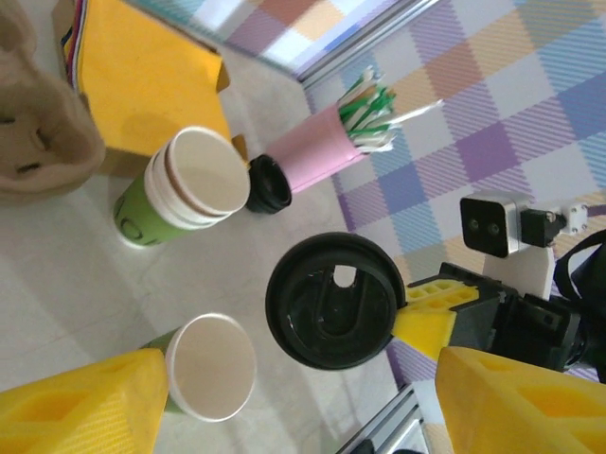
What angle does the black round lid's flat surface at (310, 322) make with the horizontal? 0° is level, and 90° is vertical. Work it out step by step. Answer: Normal (right, down, forward): (0.13, 0.07, -0.99)
Up: (0.76, -0.33, -0.56)
Result: 51°
